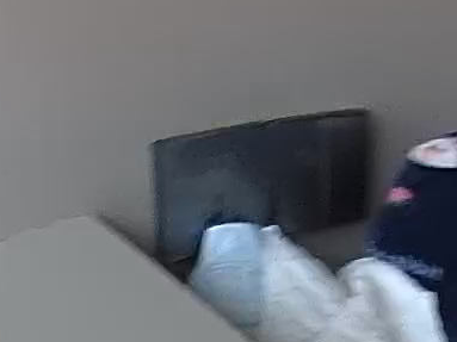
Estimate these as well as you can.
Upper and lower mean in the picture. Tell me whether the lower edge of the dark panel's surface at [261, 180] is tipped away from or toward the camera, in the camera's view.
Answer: away
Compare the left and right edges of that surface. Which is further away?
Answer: the right edge
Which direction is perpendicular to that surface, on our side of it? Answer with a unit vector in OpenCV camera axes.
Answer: x=0.53, y=0.25, z=-0.81
